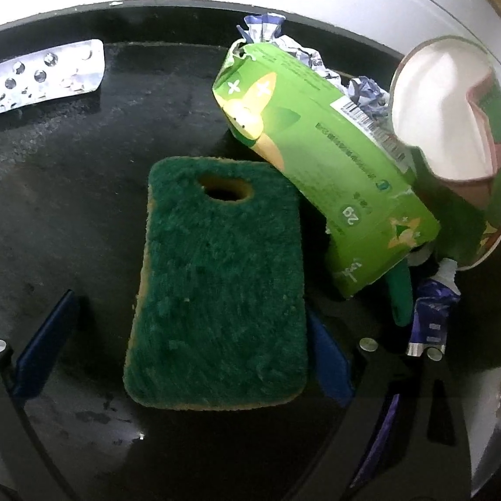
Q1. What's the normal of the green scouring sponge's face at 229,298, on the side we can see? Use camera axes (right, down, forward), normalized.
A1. [0.18, -0.34, -0.92]

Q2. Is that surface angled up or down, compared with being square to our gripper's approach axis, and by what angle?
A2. 43° up

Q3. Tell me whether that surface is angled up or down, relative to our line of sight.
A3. up

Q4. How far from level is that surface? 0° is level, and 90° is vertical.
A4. 4°

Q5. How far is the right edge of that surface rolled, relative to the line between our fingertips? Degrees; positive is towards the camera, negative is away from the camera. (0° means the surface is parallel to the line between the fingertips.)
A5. 4

